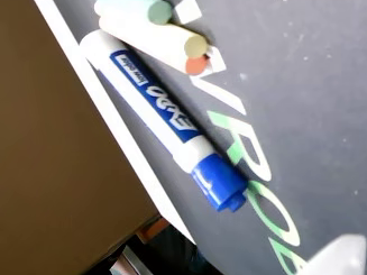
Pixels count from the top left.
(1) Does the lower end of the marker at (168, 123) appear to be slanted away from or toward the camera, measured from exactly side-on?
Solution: Toward.
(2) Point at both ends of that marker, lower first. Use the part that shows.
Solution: (239, 207) and (91, 32)
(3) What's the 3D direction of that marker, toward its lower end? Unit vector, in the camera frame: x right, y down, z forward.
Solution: x=0.59, y=0.73, z=-0.34
